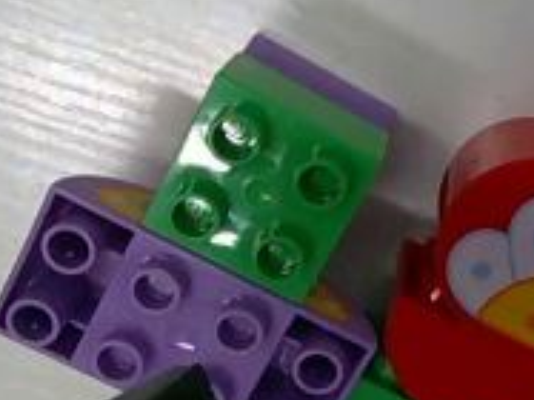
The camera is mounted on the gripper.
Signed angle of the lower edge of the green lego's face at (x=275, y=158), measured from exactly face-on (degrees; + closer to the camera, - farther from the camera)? -15
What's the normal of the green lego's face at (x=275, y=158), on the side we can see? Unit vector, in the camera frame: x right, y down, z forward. [-0.15, 0.29, -0.94]
